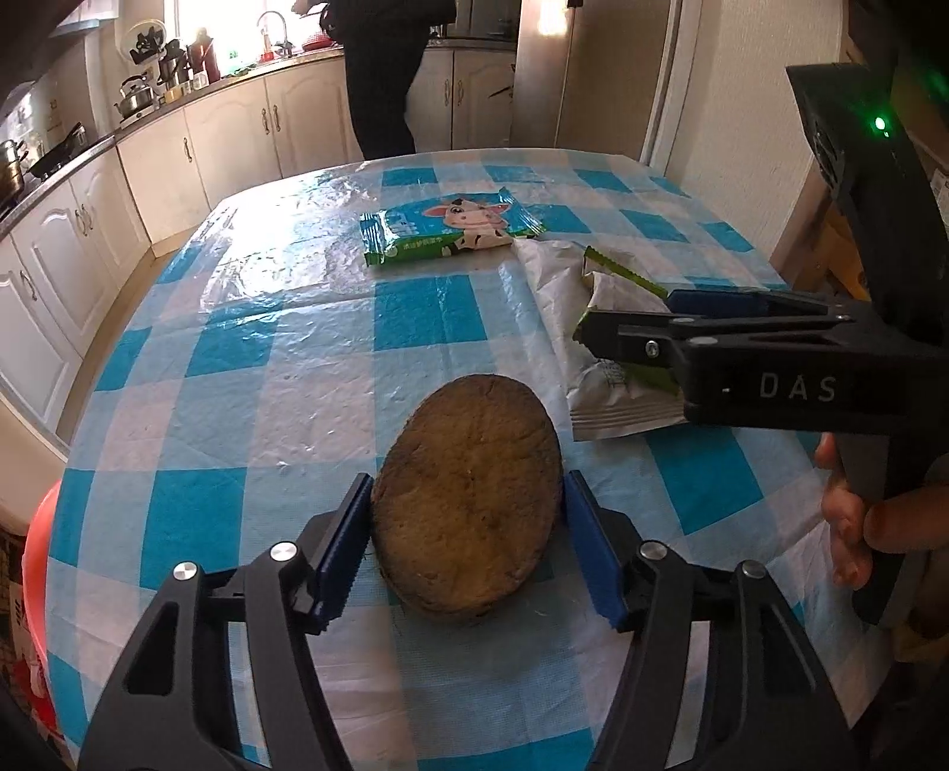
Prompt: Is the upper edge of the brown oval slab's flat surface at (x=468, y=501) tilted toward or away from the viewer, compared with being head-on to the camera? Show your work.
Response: Normal (right, down, forward): (0.10, -0.61, -0.79)
Result: away

